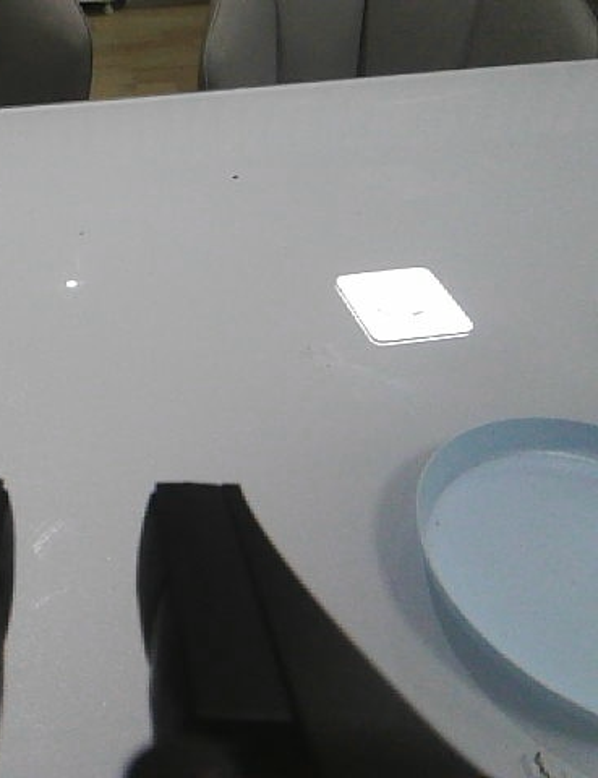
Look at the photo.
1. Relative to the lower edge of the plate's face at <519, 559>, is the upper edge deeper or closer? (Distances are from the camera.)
deeper
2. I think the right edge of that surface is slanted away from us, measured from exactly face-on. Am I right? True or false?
true
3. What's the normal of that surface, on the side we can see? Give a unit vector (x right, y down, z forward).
[0.16, -0.73, -0.67]
